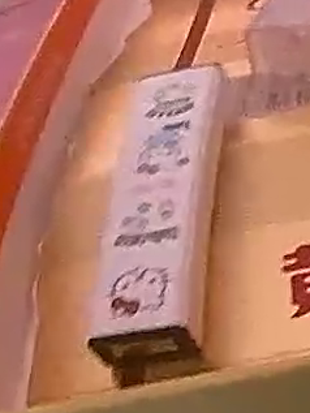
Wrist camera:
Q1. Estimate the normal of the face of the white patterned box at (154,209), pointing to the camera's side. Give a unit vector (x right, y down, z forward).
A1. (-0.37, -0.61, -0.70)

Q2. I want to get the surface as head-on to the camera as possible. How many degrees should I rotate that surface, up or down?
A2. turn it 41 deg down

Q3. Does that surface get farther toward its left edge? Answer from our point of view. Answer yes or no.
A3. yes

